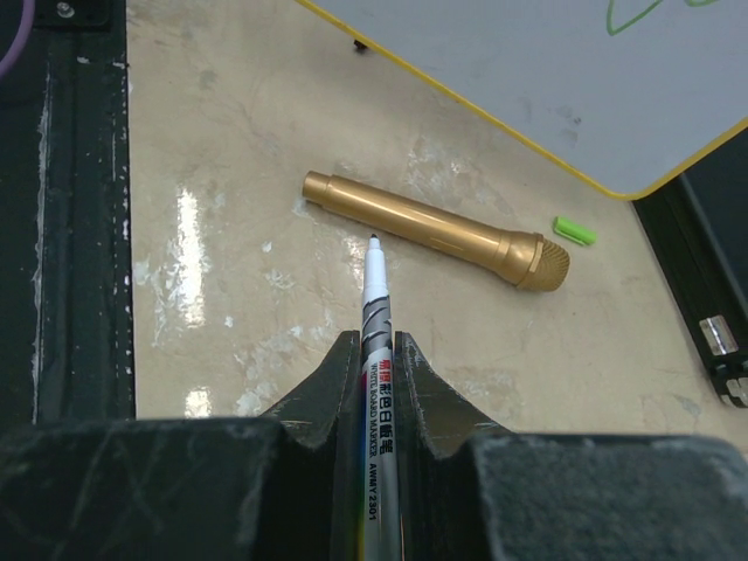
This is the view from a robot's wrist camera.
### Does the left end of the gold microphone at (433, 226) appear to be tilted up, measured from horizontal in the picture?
yes

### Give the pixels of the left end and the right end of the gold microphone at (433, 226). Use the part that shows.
(304, 180) and (566, 274)

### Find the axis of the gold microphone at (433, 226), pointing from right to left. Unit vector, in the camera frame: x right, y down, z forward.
x=-0.94, y=-0.34, z=0.08

